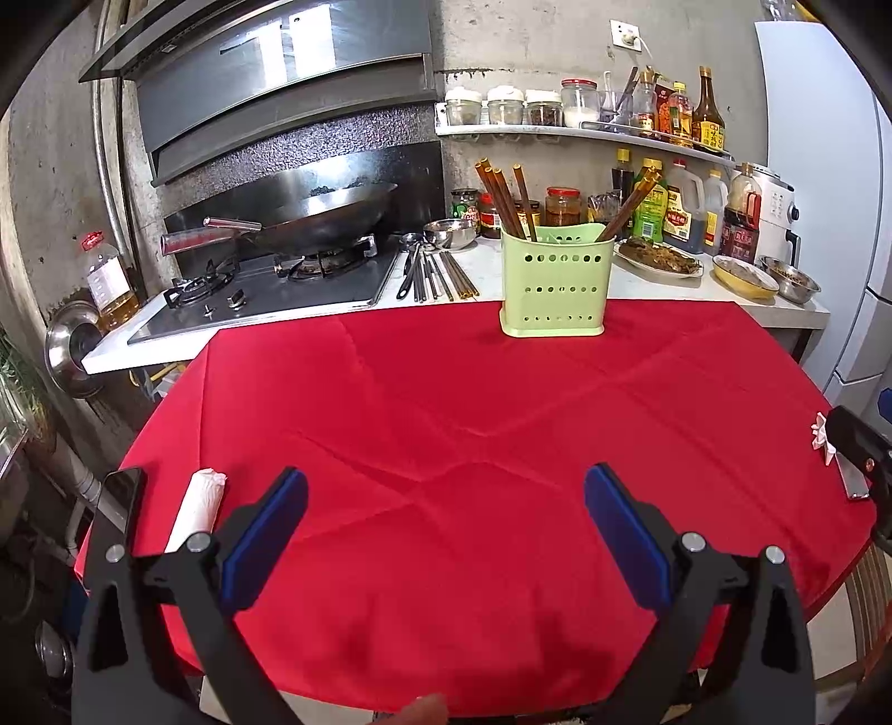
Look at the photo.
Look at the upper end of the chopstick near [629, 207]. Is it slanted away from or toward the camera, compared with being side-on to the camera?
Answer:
toward
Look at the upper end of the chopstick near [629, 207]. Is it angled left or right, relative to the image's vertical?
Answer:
right
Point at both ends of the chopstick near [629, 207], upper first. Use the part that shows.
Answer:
[657, 170] and [599, 245]
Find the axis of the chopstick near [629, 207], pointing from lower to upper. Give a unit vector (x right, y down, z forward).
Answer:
x=0.23, y=-0.44, z=-0.87
